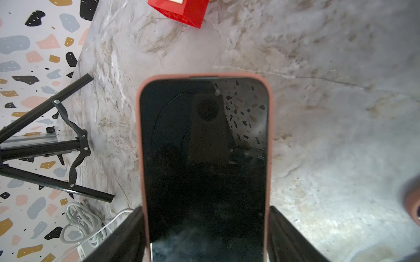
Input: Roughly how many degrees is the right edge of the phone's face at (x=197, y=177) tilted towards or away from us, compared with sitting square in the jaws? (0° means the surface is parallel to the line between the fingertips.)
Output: 0 degrees
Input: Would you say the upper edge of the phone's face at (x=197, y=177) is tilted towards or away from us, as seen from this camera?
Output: Towards us
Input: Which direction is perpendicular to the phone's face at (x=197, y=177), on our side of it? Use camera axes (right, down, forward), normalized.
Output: [0.01, 0.11, -0.99]
